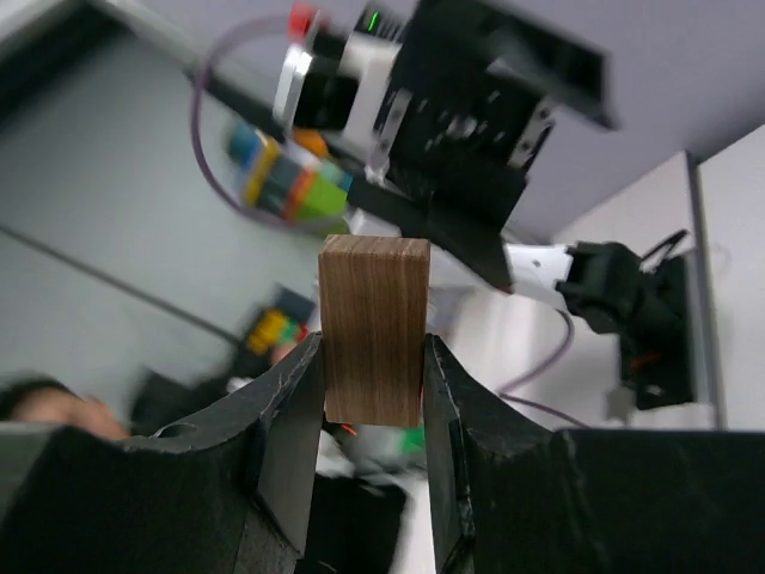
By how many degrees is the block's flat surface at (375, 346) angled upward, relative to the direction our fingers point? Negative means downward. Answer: 26
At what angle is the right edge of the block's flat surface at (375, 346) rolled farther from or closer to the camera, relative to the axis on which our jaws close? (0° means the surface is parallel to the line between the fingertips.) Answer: closer by 4 degrees
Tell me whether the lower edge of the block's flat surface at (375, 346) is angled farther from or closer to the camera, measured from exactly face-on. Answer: farther
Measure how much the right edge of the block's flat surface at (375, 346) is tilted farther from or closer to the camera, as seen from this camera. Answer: closer by 7 degrees
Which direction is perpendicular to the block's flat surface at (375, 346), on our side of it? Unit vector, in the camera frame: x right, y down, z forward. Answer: x=-0.10, y=0.41, z=-0.91
